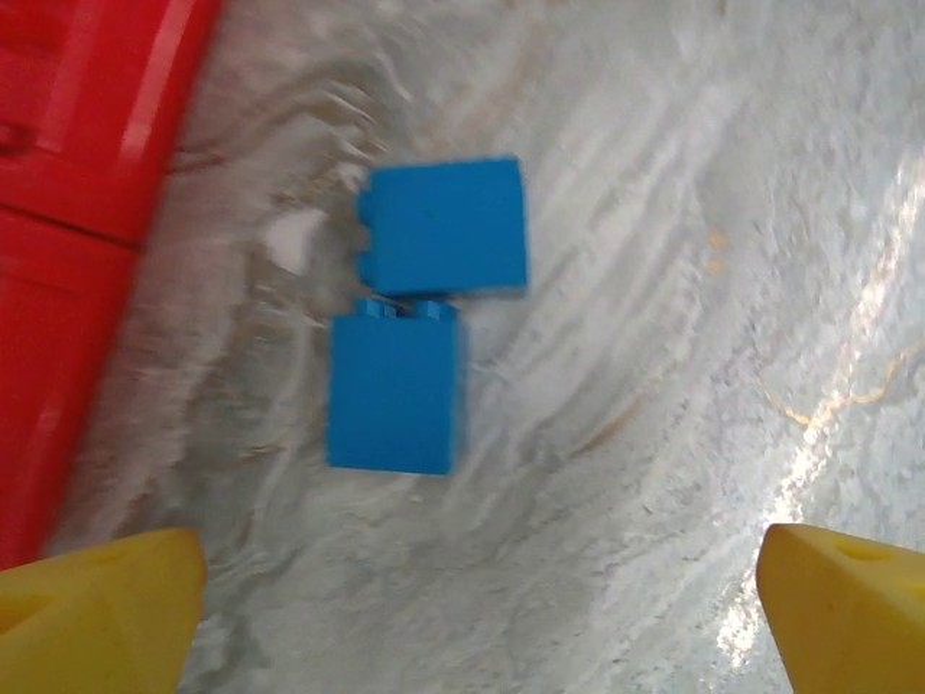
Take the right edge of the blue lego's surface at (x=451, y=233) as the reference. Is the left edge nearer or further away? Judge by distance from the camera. Further away.
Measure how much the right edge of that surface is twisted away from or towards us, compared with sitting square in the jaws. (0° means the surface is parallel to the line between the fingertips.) Towards by 8 degrees.
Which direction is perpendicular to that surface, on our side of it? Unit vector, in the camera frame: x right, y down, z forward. [-0.17, -0.01, -0.99]
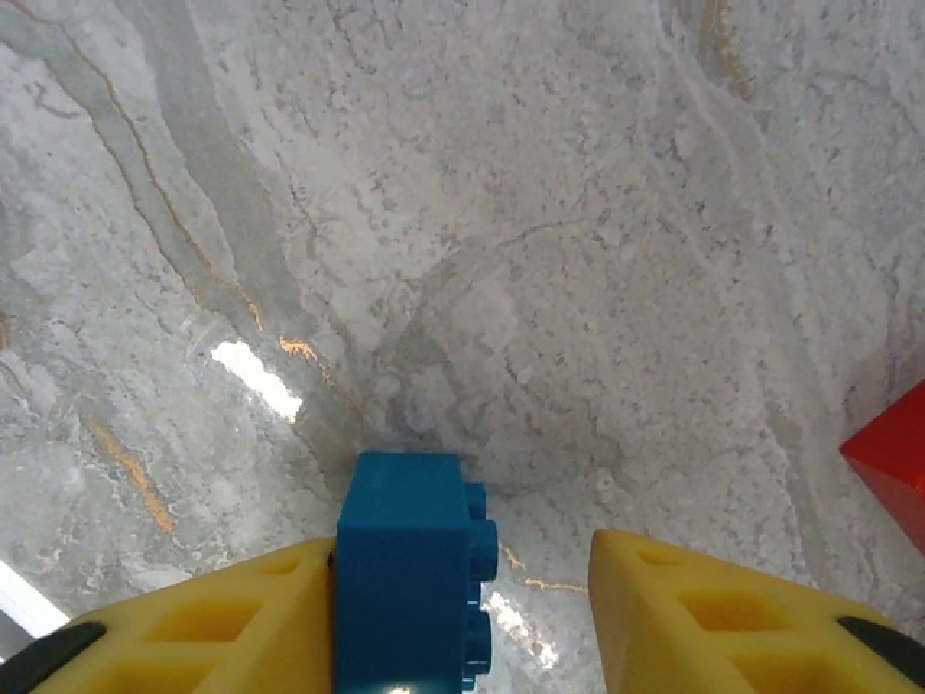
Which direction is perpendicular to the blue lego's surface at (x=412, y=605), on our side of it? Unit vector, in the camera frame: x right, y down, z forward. [0.04, 0.01, -1.00]
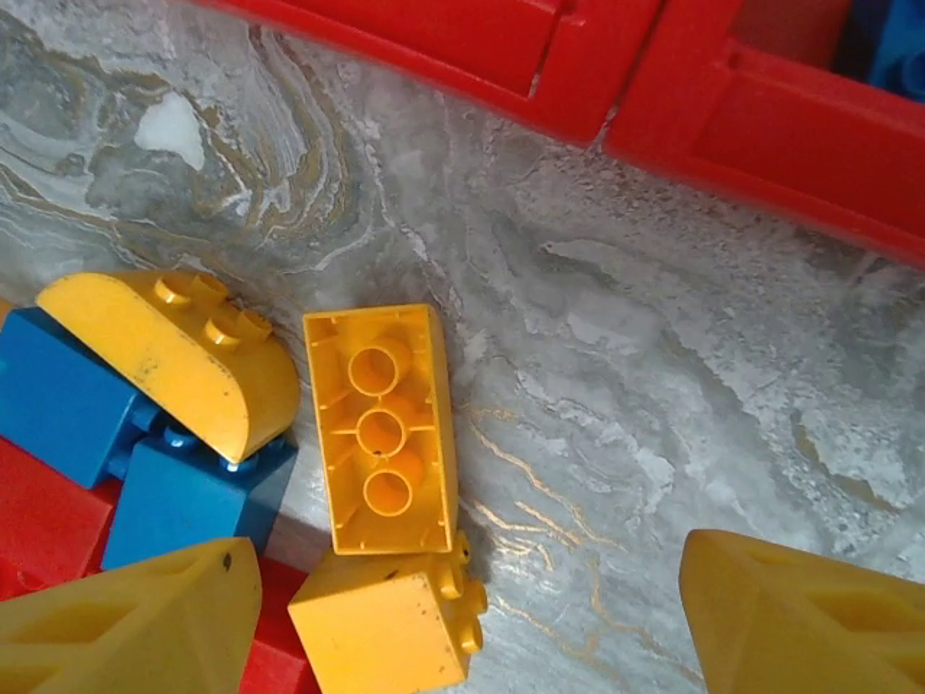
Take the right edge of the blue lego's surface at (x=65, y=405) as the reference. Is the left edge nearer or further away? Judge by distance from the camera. Further away.
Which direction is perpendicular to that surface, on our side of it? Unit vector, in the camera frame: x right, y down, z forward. [-0.11, 0.16, -0.98]
